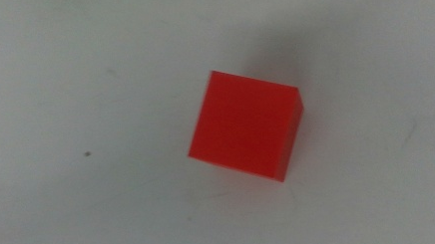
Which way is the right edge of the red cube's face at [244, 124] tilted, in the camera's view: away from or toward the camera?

toward the camera

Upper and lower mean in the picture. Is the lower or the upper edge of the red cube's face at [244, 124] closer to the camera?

the lower edge

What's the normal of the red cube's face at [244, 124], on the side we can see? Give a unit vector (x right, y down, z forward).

(-0.23, -0.17, -0.96)

